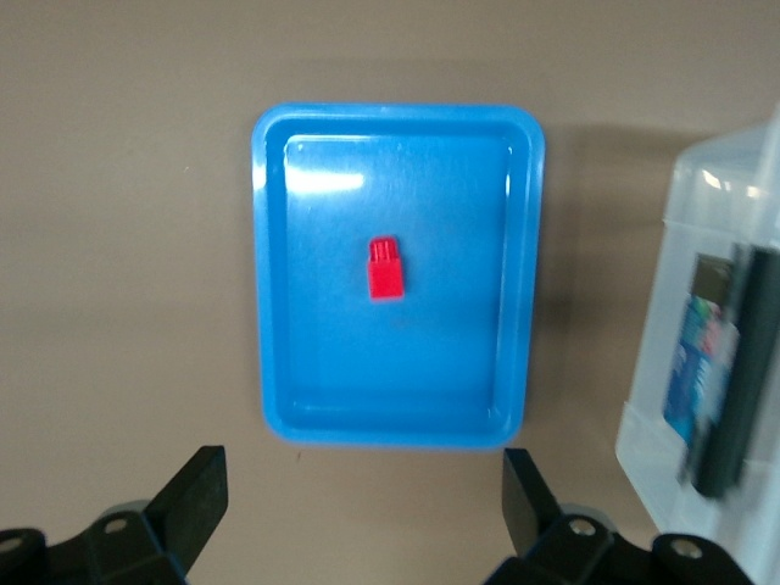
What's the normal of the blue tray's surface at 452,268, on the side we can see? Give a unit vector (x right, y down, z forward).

(-0.03, 0.20, -0.98)

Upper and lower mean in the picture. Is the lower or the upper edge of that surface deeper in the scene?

Lower.

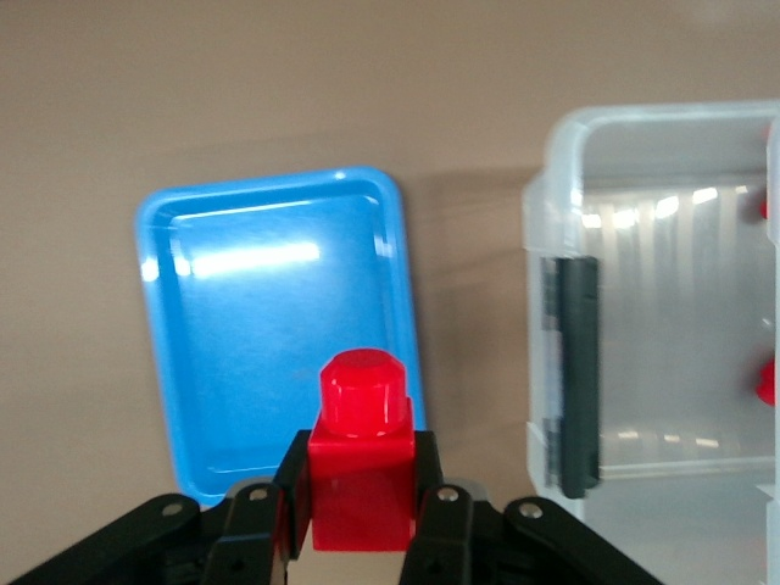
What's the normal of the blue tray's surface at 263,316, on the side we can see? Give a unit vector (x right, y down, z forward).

(0.02, 0.08, -1.00)

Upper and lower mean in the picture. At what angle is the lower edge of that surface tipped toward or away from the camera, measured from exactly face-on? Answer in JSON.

{"direction": "away", "degrees": 8}

